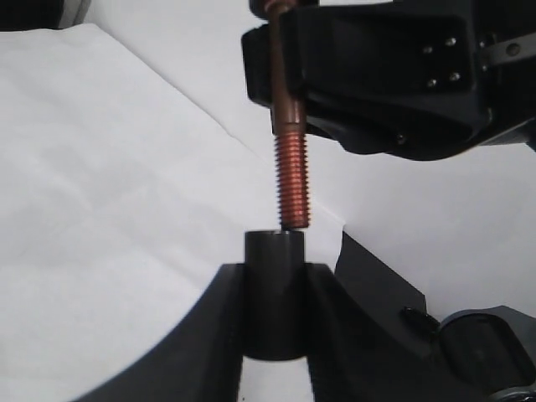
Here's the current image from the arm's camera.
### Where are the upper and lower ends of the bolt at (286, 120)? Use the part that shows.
(270, 1) and (301, 229)

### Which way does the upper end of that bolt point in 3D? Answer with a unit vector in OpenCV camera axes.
[-0.12, -0.98, 0.19]

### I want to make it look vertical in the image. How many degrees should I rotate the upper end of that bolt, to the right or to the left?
Turn it right by 8 degrees.

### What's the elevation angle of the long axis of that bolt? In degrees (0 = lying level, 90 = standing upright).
30 degrees.

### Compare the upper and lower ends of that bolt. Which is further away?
Upper.

